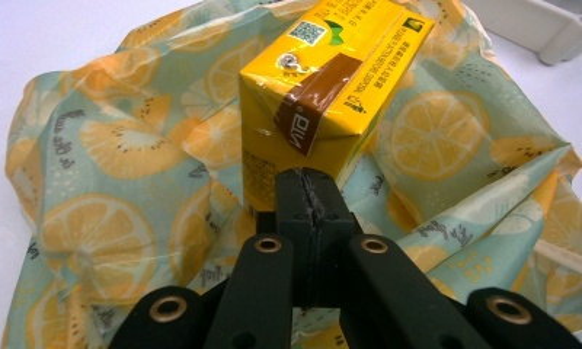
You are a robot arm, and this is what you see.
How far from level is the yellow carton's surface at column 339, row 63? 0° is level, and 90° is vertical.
1°
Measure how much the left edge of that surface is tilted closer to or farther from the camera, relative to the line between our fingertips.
closer by 4°
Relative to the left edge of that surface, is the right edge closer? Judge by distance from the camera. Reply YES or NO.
NO
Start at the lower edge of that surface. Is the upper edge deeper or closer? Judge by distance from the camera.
deeper
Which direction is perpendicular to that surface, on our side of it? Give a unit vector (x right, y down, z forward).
x=0.12, y=-0.45, z=-0.88
